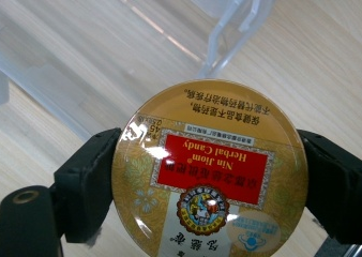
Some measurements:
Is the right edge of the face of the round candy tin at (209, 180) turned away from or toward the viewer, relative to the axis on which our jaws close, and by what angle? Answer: 5° toward
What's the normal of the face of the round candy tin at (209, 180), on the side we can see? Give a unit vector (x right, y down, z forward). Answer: (-0.10, 0.00, -1.00)
